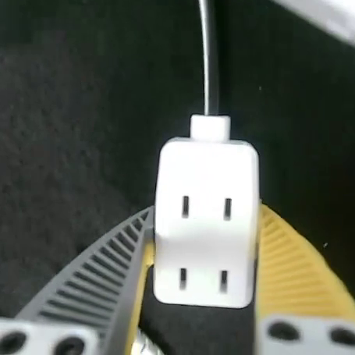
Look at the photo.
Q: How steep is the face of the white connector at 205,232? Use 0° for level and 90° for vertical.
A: 8 degrees.
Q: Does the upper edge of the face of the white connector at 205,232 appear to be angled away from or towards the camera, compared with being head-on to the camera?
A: Towards.
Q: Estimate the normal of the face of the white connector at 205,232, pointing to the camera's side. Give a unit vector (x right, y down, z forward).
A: (-0.02, 0.22, -0.97)
